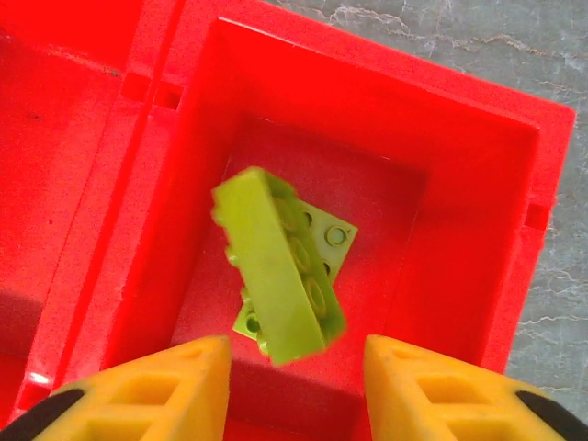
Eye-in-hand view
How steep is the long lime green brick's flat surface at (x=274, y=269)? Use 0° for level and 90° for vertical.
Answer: 13°
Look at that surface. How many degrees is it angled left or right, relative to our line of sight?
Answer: left by 13°
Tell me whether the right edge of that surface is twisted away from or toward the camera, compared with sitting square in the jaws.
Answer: toward the camera
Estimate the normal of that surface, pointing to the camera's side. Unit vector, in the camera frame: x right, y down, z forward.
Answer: (-0.17, 0.00, -0.99)
